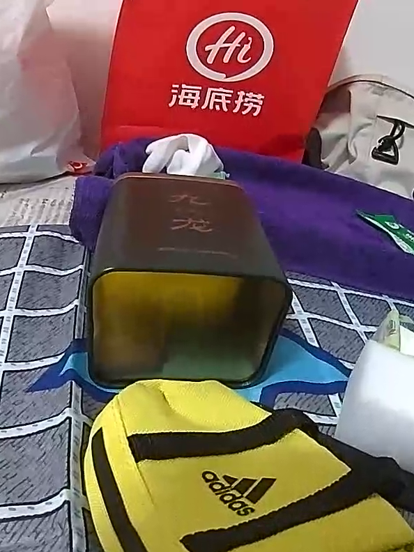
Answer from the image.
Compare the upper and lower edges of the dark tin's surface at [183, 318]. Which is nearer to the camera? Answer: Upper
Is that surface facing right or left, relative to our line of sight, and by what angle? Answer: Right by 5°
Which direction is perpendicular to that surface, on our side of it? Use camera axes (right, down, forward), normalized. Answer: [0.11, 0.52, -0.85]
